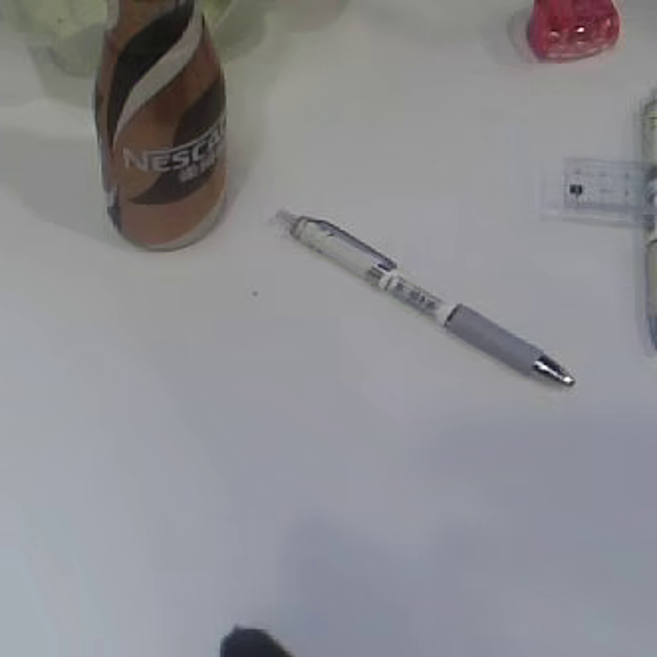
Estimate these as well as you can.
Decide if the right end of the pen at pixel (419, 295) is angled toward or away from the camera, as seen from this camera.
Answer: toward the camera
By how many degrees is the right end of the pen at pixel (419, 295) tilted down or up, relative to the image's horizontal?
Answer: 31° down
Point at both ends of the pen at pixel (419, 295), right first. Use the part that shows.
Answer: (570, 387) and (280, 211)
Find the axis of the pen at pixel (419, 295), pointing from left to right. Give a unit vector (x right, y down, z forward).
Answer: x=0.78, y=0.55, z=-0.31
